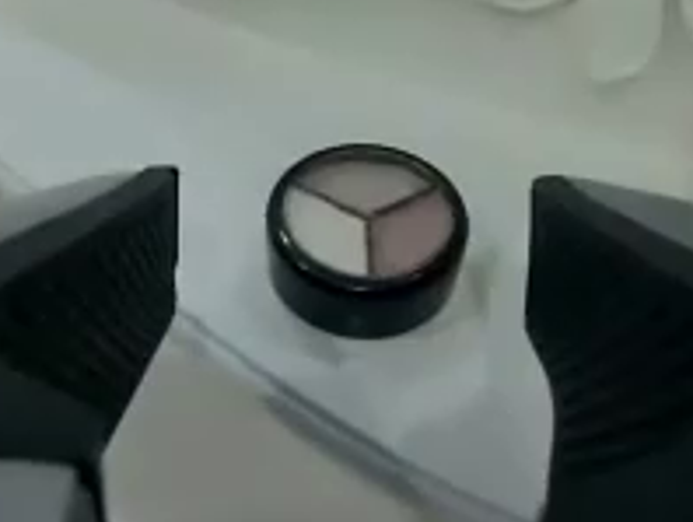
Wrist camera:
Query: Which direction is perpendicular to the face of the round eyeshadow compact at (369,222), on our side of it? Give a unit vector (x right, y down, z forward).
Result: (0.04, -0.59, -0.80)
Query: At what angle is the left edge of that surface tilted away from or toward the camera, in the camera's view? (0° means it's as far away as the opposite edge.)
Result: Toward the camera by 5°
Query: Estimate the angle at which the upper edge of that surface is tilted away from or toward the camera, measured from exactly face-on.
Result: Away from the camera by 40°
